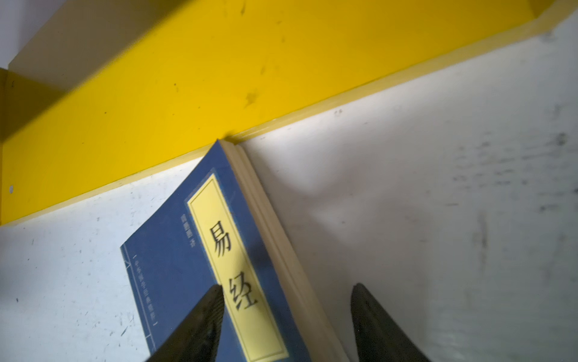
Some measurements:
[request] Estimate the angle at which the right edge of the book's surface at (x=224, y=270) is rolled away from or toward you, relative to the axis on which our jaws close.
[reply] 29° toward
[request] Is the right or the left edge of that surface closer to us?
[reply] right
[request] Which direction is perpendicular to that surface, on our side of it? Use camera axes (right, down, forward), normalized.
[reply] x=-0.47, y=-0.02, z=-0.88
